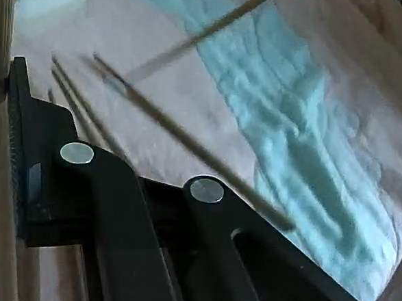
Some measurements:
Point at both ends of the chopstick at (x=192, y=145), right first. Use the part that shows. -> (x=291, y=229) and (x=91, y=57)
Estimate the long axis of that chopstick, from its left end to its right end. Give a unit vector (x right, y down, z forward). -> [0.75, 0.66, 0.01]
